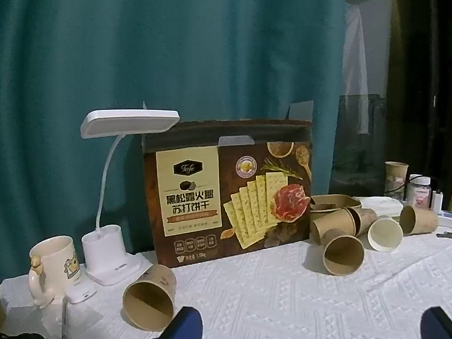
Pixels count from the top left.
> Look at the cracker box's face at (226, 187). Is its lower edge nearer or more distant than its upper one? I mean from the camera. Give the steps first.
Normal (right, down, forward): (0.27, 0.13, -0.96)
Result: More distant
